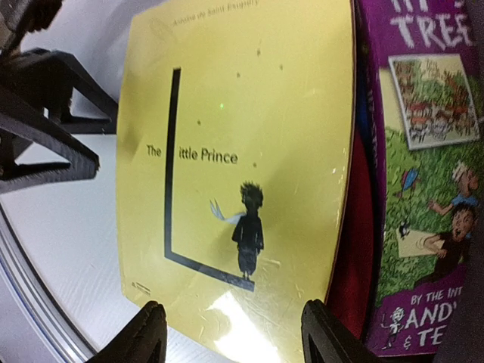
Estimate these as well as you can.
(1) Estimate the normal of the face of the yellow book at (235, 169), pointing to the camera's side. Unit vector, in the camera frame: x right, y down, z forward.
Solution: (-0.45, 0.08, -0.89)
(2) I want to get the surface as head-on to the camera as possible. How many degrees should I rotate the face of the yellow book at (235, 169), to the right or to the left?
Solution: turn it to the right by 28 degrees
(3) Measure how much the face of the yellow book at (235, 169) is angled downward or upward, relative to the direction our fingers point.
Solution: upward by 22 degrees
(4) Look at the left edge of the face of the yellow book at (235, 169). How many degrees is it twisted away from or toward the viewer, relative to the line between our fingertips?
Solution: away from the viewer by 28 degrees
